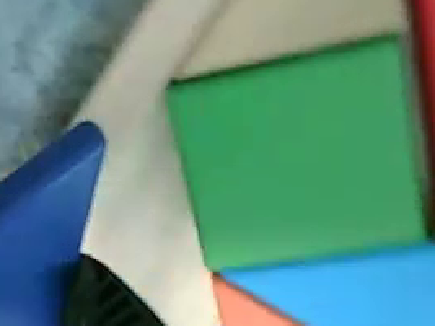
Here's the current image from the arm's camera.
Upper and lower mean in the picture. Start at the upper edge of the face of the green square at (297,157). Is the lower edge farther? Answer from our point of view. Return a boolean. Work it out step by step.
Normal (right, down, forward): x=0.10, y=0.39, z=-0.92
Result: true
